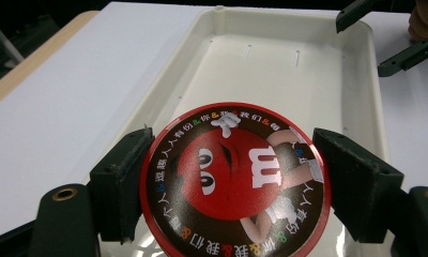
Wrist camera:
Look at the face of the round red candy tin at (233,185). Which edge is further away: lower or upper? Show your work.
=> Normal (right, down, forward): (0.00, -0.48, -0.88)
Result: upper
